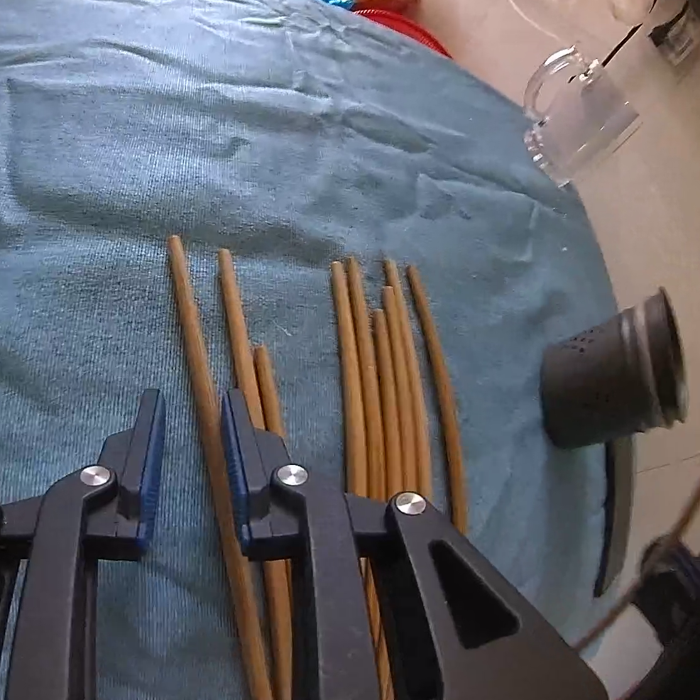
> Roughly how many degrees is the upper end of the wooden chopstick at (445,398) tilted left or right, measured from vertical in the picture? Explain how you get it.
Ends: upper (410,265); lower (460,534)
Result: 11° left
